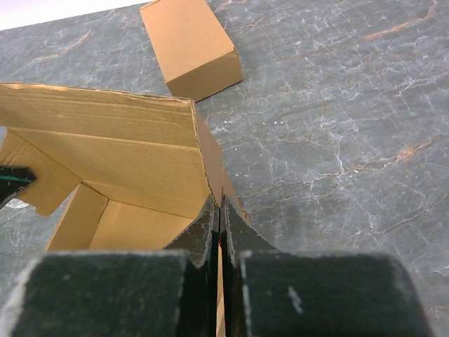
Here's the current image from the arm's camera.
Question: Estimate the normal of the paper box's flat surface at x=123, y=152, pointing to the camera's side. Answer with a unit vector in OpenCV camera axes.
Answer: [-0.25, 0.86, -0.44]

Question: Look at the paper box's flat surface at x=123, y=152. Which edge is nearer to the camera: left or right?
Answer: right

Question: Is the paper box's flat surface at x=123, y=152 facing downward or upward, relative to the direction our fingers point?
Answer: down

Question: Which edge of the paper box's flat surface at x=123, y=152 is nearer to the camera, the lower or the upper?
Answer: upper

